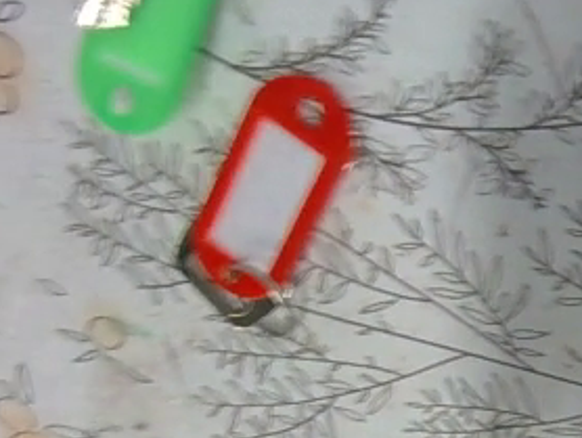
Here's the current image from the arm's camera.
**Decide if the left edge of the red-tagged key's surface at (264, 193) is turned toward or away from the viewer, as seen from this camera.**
Away from the viewer.

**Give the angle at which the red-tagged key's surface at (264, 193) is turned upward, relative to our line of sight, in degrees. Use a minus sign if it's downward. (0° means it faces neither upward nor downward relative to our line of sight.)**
-5

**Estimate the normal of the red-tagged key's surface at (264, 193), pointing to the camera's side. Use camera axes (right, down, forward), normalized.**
[-0.47, 0.10, -0.88]

